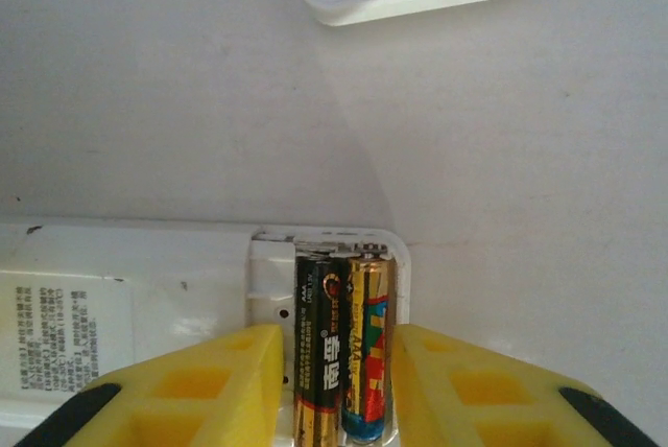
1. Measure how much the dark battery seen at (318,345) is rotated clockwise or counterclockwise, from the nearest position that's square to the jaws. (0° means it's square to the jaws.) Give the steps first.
Ends: upper (320,256); lower (315,446)
Axis, lower to upper (right, down, forward): (0.03, -0.99, -0.11)
Fingers: (0.01, -0.51, 0.86)
Result: clockwise by 2 deg
